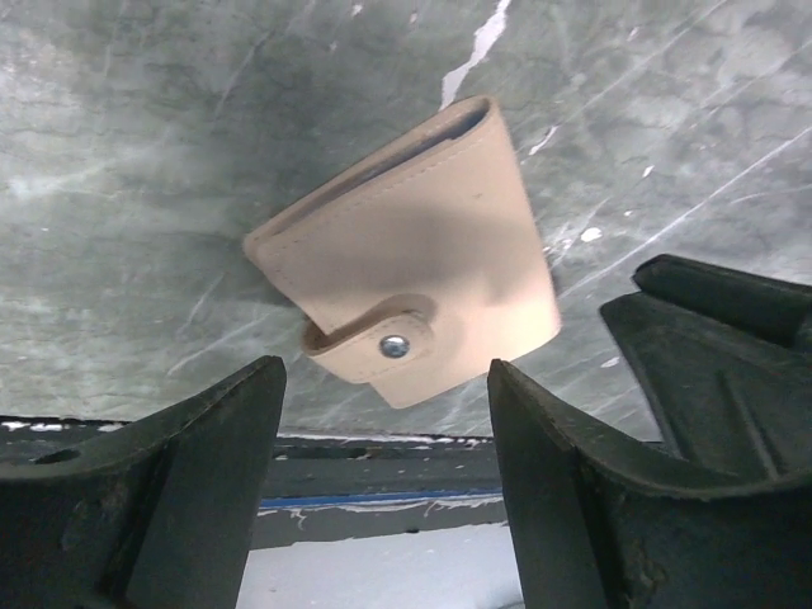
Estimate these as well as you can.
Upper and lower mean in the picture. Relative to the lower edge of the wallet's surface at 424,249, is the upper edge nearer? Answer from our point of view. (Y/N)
Y
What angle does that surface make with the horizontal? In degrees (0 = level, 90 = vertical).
2°
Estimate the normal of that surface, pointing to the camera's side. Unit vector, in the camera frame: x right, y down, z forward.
x=0.26, y=0.68, z=-0.68
